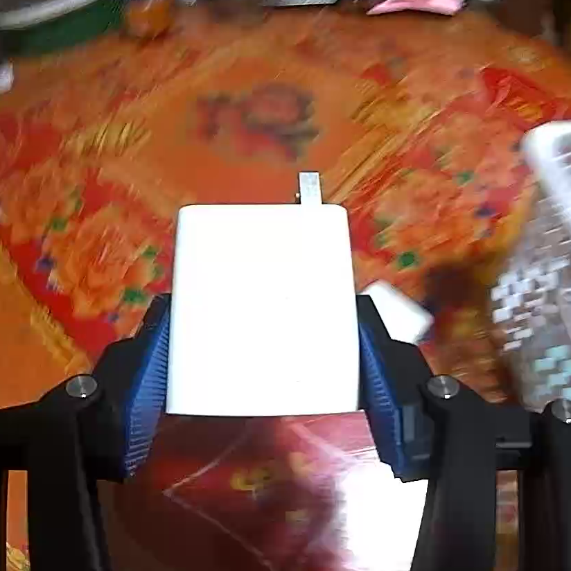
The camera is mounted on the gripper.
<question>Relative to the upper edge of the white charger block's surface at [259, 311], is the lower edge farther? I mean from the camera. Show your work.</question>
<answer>Normal (right, down, forward): x=0.02, y=-0.29, z=-0.96
Result: no</answer>
